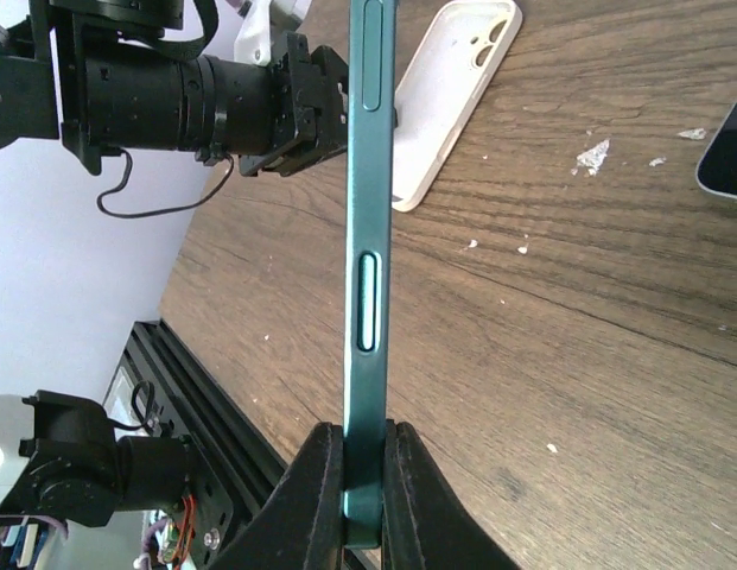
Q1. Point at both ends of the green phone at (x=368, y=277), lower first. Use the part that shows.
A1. (x=362, y=548) and (x=374, y=0)

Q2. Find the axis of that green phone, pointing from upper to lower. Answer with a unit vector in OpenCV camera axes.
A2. (-0.02, 0.99, 0.11)

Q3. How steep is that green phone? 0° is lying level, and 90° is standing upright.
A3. 19 degrees

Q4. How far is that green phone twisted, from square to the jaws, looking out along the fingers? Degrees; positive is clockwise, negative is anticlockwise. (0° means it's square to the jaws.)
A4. 1

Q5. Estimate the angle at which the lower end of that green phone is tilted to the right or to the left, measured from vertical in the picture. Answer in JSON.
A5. {"direction": "left", "degrees": 1}

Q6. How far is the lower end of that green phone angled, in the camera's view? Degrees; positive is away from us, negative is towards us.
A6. 7

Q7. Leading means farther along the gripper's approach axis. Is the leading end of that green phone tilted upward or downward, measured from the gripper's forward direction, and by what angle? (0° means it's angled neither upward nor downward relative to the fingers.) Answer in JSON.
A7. {"direction": "up", "degrees": 71}

